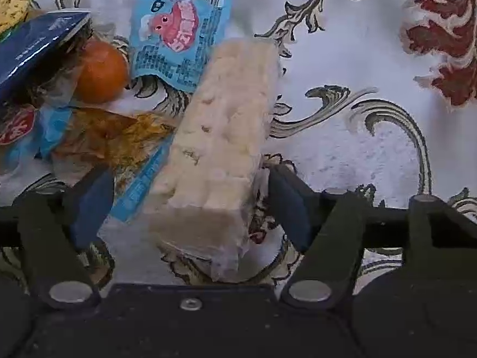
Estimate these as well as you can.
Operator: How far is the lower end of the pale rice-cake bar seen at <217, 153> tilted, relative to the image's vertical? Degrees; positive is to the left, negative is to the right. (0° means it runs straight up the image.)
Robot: 19
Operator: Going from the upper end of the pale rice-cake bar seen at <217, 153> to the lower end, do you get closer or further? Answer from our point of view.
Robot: Closer
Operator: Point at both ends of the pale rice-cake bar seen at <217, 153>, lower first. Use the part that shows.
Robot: <177, 268> and <255, 36>
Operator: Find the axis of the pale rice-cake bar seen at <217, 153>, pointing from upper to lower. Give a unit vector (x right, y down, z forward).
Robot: x=-0.20, y=0.76, z=-0.62
